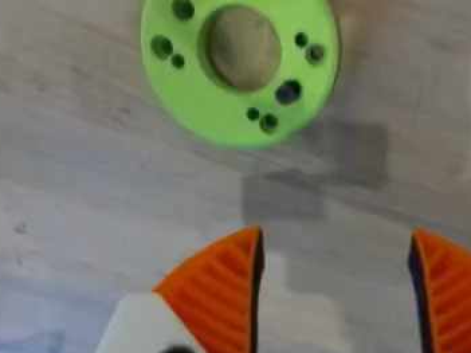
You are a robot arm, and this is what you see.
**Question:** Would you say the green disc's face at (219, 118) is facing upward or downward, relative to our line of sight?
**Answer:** down

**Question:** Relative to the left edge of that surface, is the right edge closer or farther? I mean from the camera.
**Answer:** closer

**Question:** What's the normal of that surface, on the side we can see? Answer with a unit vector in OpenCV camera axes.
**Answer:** x=-0.17, y=0.31, z=-0.93

